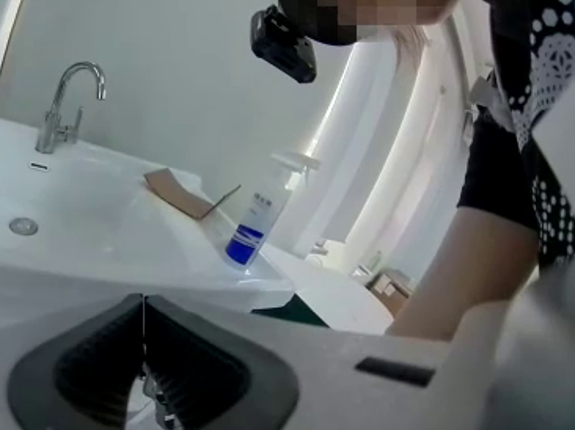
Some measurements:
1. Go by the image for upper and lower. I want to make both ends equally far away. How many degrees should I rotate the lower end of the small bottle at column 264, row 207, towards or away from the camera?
Turn it 7 deg towards the camera
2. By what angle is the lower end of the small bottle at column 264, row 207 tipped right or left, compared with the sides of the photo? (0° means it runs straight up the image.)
27 deg left
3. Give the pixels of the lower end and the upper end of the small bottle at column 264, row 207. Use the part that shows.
column 234, row 262 and column 292, row 150
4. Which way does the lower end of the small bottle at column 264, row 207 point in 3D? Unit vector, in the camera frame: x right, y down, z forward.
[-0.47, 0.88, 0.10]
